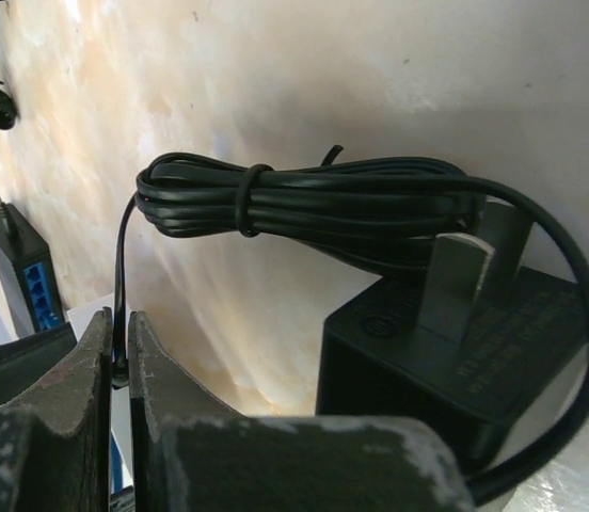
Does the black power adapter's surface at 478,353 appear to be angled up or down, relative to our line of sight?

up

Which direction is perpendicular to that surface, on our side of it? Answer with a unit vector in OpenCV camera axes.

[-0.03, -0.77, -0.64]

